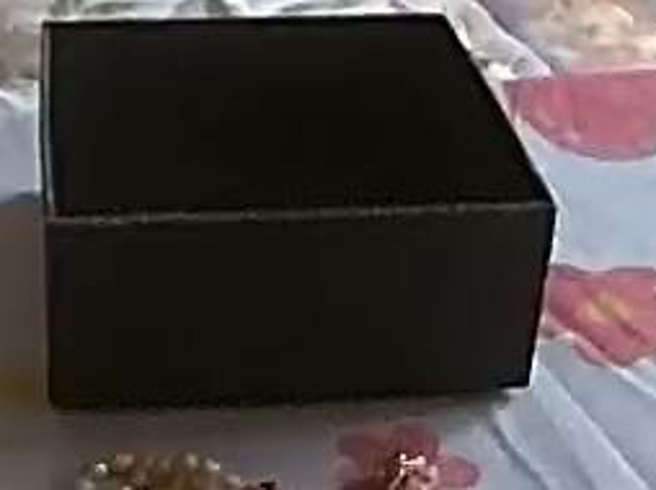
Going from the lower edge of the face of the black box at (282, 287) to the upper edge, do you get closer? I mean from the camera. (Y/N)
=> Y
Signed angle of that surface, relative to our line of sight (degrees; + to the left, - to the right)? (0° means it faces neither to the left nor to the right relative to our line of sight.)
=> -10
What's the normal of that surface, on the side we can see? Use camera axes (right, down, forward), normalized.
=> (0.17, 0.52, -0.84)
